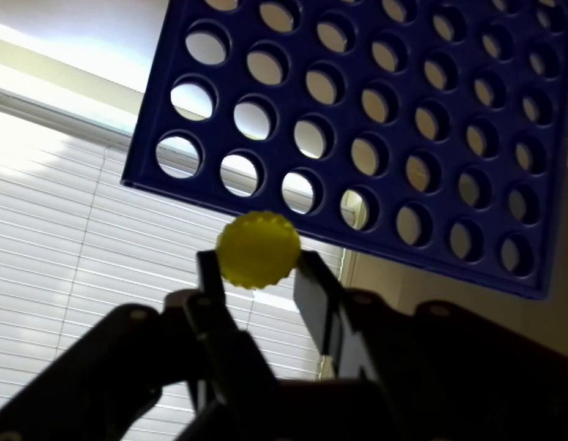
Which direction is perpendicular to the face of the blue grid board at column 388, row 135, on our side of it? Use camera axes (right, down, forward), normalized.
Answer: (0.41, -0.12, -0.90)
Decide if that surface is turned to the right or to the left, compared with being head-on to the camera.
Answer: right
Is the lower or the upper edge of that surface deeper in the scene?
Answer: upper
